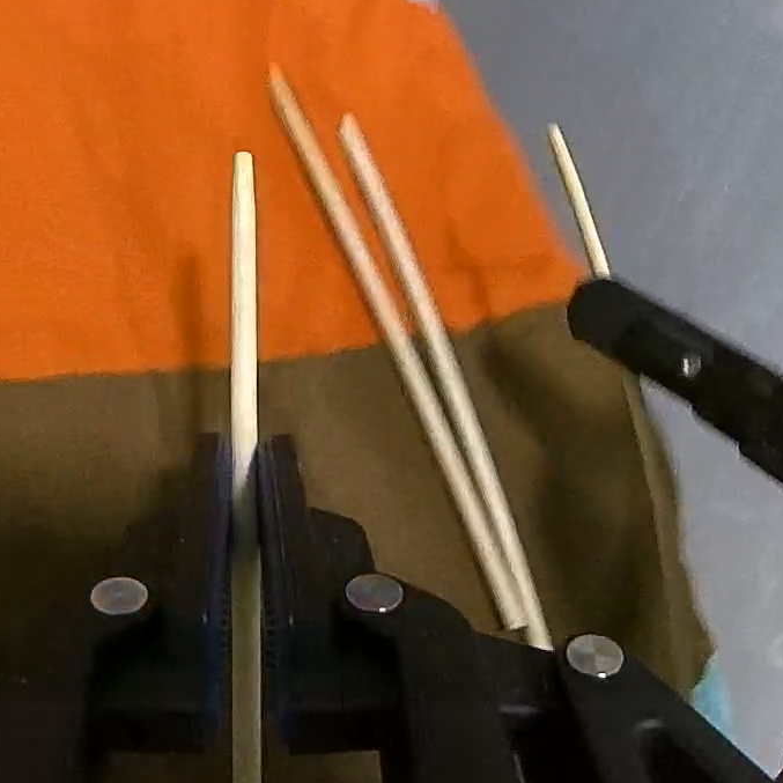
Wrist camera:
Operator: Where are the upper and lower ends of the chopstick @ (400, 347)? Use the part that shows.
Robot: (267, 68) and (518, 630)
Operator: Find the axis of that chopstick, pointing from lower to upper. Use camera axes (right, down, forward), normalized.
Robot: [-0.39, -0.90, 0.17]
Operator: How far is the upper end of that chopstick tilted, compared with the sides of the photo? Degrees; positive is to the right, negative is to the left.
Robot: -24
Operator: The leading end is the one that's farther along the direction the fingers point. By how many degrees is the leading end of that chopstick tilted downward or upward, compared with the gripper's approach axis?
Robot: 50° upward.
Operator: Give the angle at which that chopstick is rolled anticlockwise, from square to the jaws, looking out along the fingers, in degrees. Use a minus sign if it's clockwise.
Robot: 25
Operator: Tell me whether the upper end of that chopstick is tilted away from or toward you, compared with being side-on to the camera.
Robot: Away from me.
